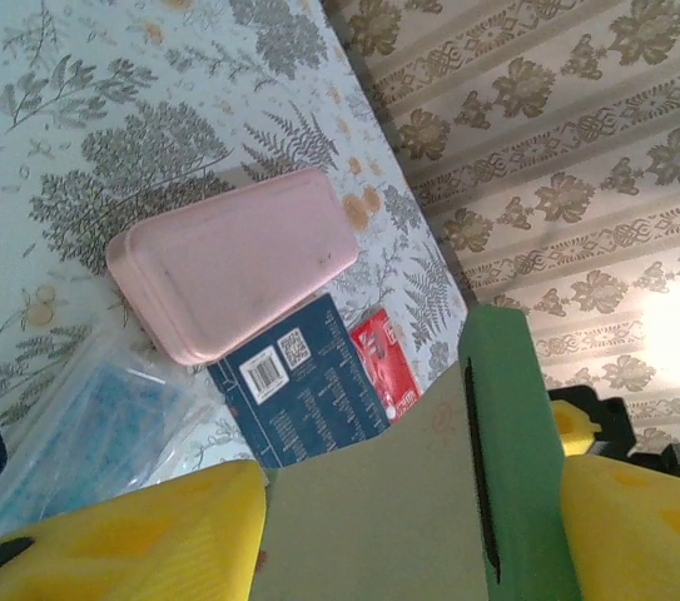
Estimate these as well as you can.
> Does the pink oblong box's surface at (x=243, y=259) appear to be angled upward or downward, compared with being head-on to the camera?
Up
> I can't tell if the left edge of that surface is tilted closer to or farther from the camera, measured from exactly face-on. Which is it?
Closer
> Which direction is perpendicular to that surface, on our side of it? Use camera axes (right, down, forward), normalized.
[0.75, -0.22, -0.62]
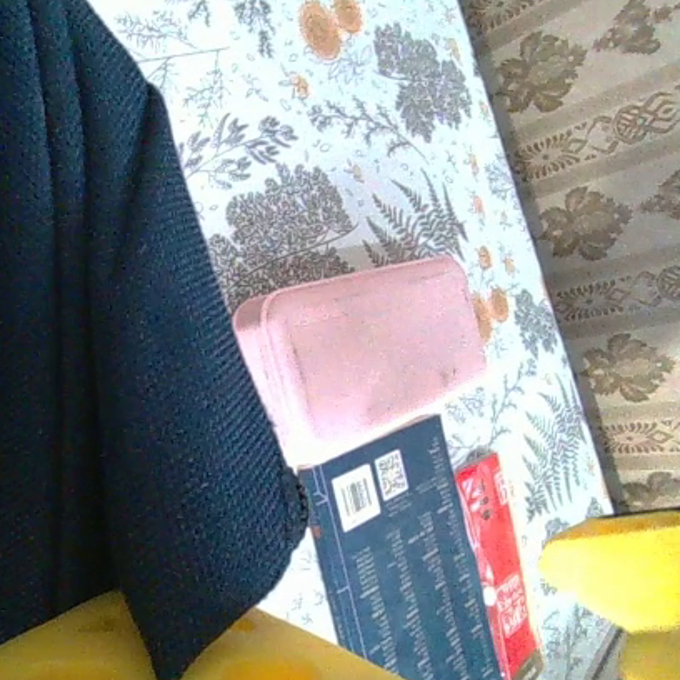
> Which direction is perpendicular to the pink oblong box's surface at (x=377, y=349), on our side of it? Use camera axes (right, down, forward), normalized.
[0.78, -0.17, -0.60]
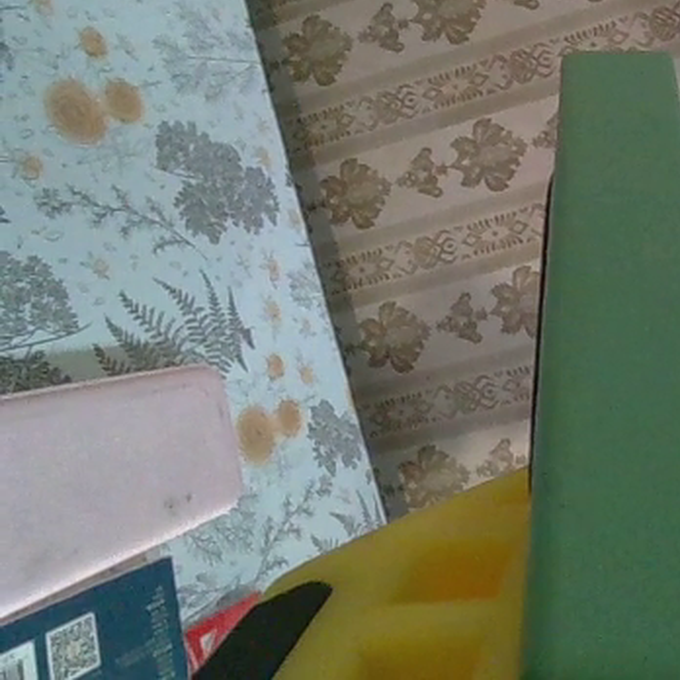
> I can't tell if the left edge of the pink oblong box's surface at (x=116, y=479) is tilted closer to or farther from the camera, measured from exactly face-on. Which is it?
Closer
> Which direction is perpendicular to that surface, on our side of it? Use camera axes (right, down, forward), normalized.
[0.85, -0.20, -0.49]
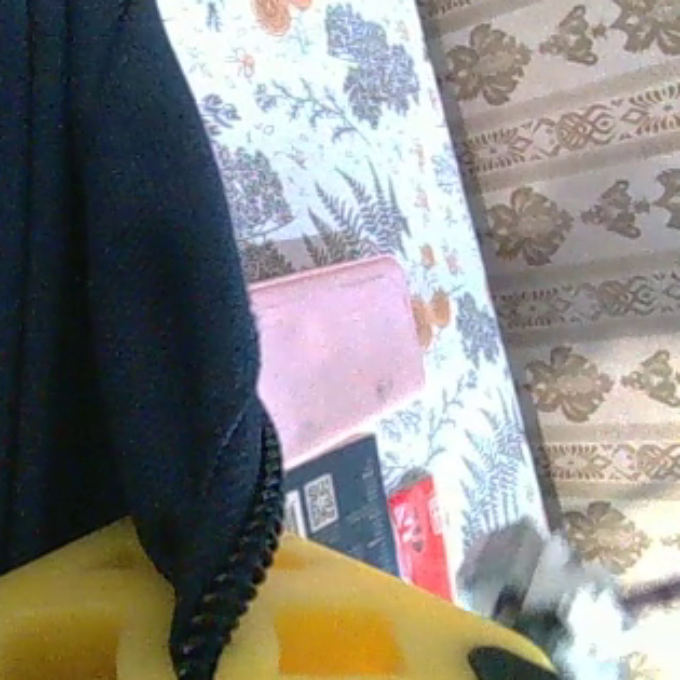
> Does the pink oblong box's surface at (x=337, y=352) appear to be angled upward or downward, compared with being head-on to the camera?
Up
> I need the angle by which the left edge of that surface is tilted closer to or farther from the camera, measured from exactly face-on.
58° closer
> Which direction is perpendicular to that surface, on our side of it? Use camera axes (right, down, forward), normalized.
[0.84, -0.10, -0.53]
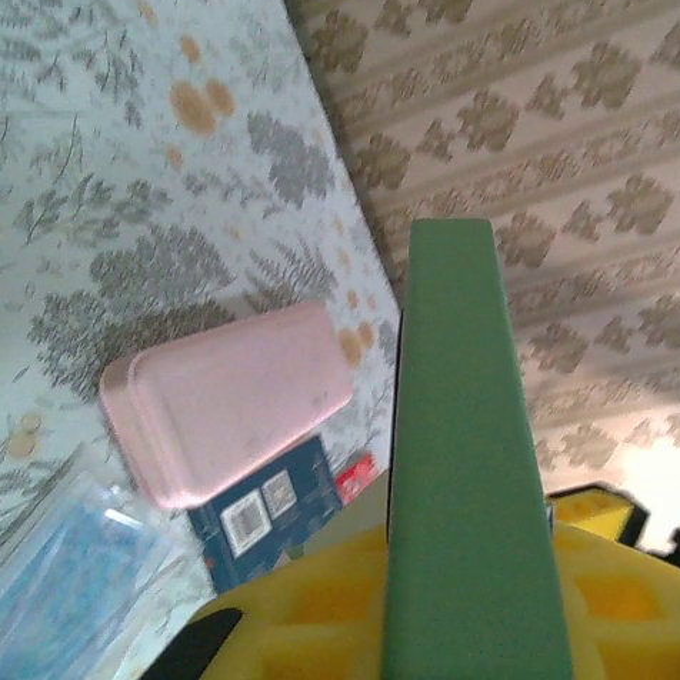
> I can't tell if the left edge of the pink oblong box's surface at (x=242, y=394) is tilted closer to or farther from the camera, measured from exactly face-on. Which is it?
Closer
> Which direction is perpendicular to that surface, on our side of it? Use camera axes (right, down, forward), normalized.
[0.82, -0.23, -0.52]
